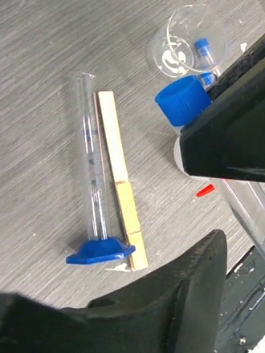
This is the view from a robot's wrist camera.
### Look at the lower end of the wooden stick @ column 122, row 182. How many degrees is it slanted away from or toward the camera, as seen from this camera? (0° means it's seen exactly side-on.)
0°.

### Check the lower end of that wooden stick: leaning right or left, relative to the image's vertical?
Right.

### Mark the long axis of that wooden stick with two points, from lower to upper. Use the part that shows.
column 140, row 269 and column 104, row 91

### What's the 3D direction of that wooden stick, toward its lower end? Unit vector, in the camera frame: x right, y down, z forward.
[0.18, 0.98, -0.01]

